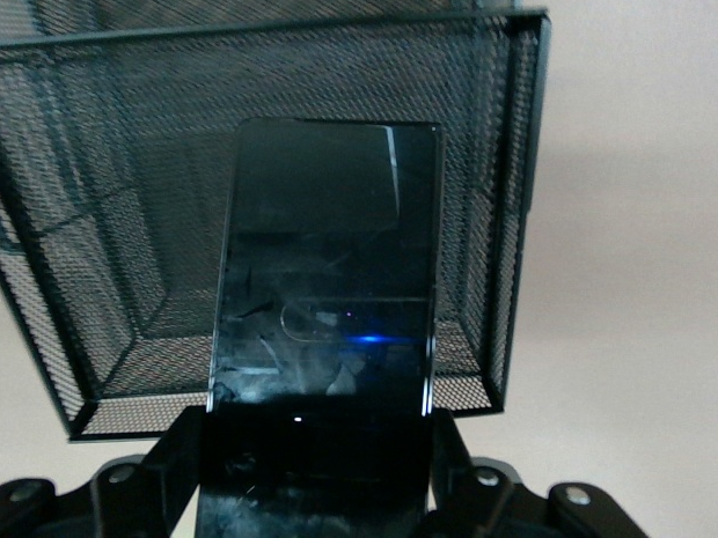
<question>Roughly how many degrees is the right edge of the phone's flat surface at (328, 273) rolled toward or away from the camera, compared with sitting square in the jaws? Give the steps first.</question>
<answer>Normal (right, down, forward): (-0.02, -0.07, -1.00)
Line between the fingertips: (1.00, -0.01, 0.03)
Result: 3 degrees toward</answer>
